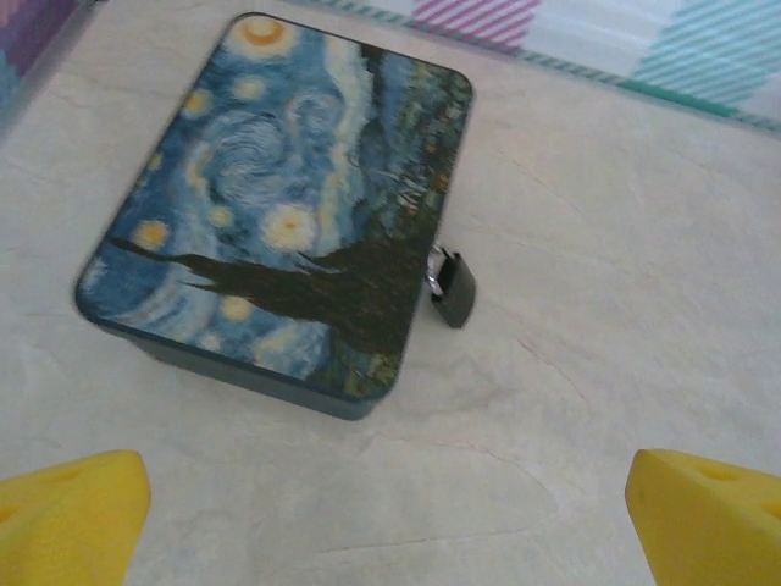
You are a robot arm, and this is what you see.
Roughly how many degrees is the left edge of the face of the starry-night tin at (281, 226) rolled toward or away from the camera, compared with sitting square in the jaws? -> Toward by 6 degrees
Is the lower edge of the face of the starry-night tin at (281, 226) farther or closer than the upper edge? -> Closer
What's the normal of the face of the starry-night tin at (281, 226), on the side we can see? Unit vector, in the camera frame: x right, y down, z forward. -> (0.11, -0.36, -0.93)
